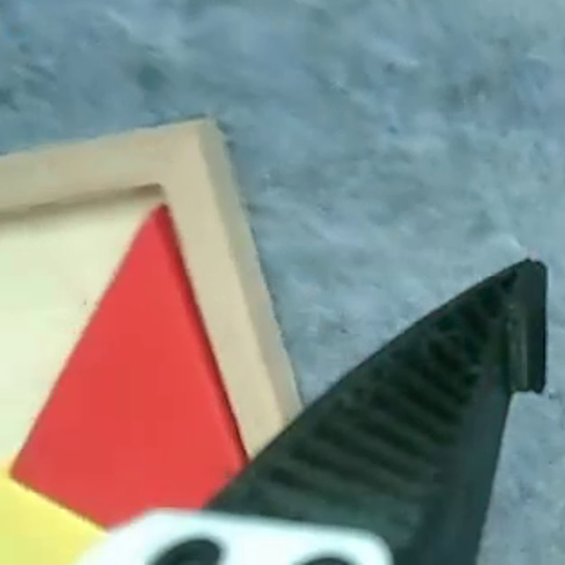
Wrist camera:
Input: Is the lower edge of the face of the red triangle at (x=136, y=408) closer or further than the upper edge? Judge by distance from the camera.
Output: further
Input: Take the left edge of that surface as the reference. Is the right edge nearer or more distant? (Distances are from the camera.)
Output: nearer
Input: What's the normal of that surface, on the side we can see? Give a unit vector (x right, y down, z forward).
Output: (-0.41, 0.36, -0.84)
